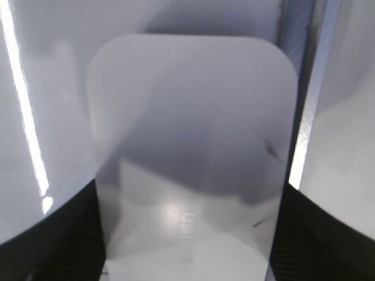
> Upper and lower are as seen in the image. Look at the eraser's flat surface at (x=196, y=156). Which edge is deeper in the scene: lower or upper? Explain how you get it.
Normal (right, down, forward): x=-0.02, y=0.31, z=-0.95
Result: the lower edge
